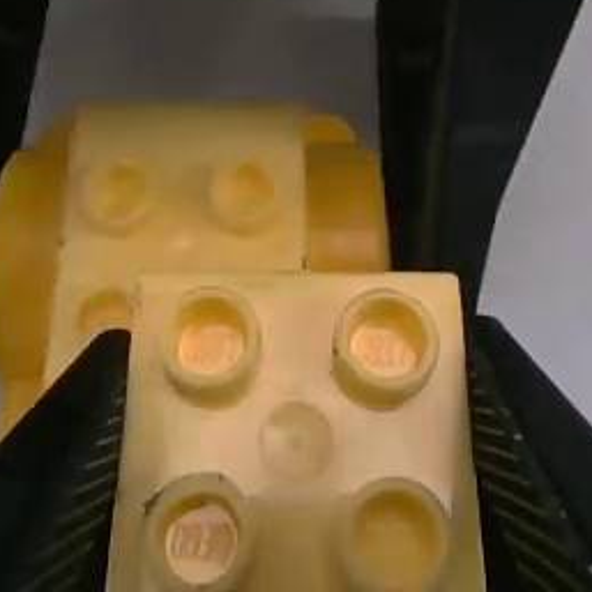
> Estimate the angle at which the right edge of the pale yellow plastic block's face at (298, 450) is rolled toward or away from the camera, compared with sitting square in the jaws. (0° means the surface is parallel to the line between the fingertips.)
1 degree away.
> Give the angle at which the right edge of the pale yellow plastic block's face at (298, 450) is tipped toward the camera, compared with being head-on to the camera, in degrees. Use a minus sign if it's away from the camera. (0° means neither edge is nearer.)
-1
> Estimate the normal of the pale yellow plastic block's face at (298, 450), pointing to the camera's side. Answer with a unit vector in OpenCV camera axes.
(0.01, -0.25, -0.97)
